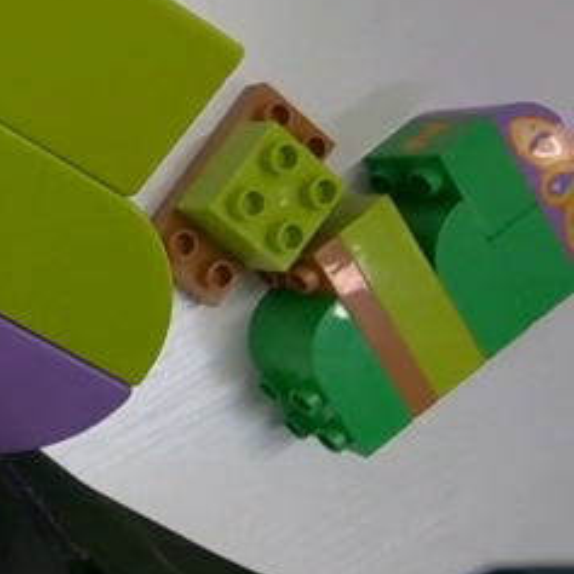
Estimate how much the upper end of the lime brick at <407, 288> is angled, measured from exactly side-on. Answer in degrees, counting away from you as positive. -28
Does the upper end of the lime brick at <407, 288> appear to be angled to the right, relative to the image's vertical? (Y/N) N
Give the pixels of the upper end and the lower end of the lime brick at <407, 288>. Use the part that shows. <351, 195> and <465, 386>
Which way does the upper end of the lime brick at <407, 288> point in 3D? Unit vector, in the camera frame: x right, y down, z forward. x=-0.45, y=-0.79, z=-0.42
